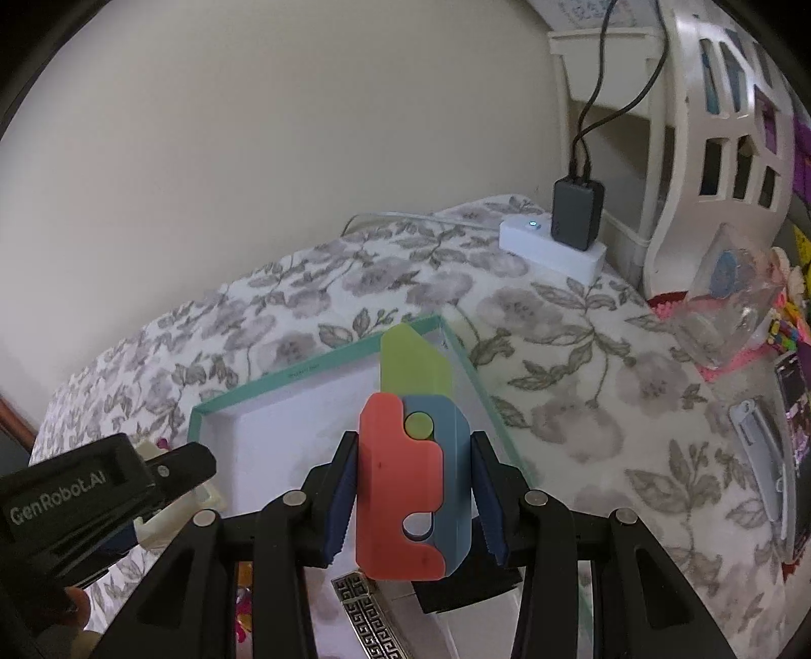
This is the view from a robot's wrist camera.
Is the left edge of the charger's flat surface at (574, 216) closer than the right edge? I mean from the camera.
no

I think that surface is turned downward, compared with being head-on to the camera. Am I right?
yes

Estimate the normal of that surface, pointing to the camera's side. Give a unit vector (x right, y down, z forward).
[-0.63, 0.63, -0.46]

